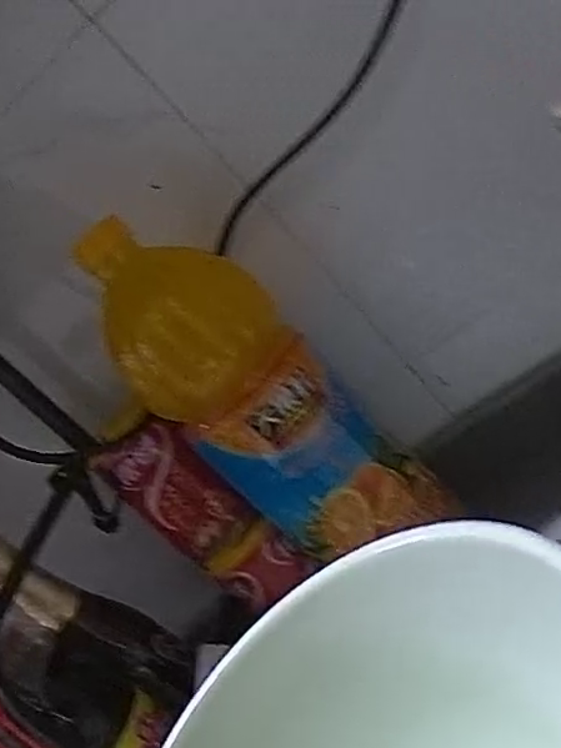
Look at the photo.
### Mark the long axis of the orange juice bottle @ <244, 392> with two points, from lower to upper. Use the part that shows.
<405, 558> and <90, 229>

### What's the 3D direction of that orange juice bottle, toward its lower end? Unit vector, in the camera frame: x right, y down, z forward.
(0.68, 0.73, 0.08)

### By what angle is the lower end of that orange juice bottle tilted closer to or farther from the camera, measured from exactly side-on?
4° farther

